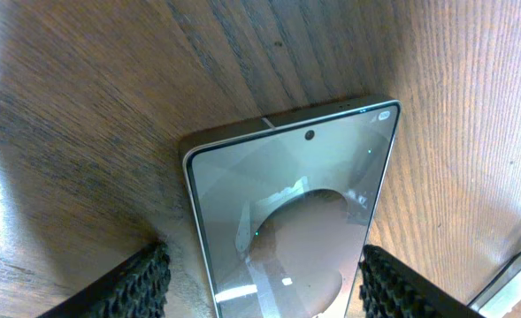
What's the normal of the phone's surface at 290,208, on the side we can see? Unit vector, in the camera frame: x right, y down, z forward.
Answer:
(0.41, 0.50, -0.76)
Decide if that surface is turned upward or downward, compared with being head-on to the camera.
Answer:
Downward
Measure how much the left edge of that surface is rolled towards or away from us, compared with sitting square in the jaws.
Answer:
Towards us by 26°
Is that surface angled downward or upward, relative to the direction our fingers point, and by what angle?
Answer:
Downward by 7°
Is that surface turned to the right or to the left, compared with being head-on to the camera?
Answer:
To the right
